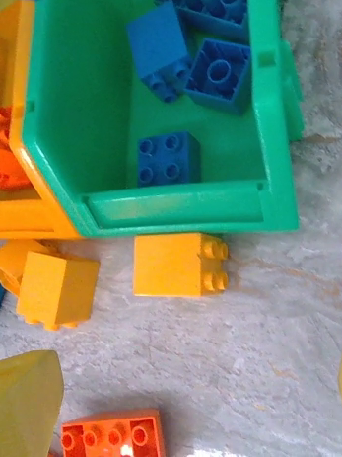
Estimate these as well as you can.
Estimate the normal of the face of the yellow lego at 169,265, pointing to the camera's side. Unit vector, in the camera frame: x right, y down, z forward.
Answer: (-0.45, -0.11, -0.89)
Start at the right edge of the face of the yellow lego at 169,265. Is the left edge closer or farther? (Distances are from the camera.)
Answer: farther
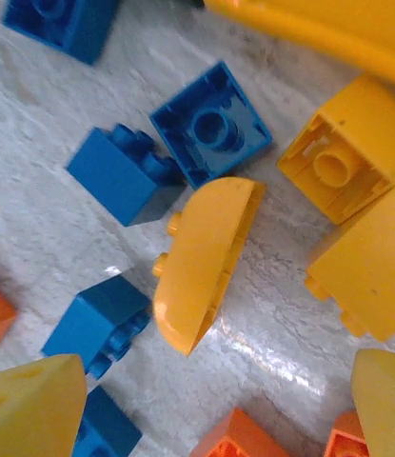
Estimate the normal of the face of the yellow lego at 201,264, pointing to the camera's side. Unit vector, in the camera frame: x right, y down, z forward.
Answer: (-0.33, 0.09, -0.94)
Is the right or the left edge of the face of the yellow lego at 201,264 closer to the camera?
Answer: the right edge
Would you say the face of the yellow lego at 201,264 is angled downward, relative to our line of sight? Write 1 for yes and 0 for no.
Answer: 1
